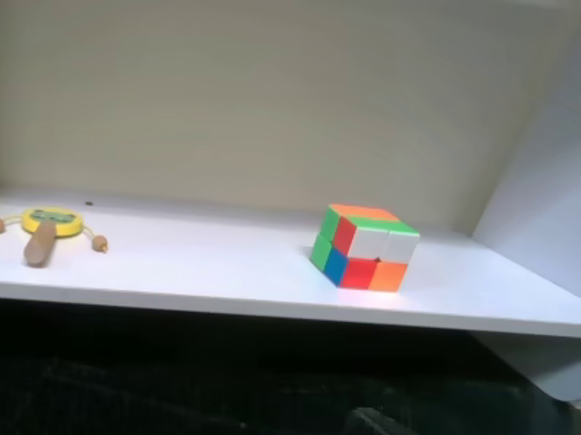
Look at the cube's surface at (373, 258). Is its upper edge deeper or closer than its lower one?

closer

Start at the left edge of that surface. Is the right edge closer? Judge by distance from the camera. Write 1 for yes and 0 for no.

0

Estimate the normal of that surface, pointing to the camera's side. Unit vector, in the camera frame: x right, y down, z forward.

(0.33, 0.31, -0.89)

